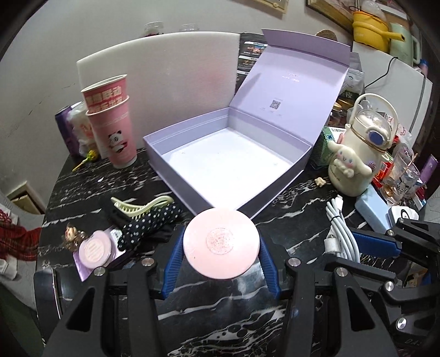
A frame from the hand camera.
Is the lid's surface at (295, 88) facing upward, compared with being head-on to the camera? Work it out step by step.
Normal (right, down, forward): [-0.56, -0.12, -0.82]
Result: Yes.
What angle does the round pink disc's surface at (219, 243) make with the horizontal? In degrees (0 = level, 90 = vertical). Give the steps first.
Normal (right, down, forward): [0.00, -0.63, -0.78]
Up: [0.02, -0.71, -0.70]
Result: 7 degrees.
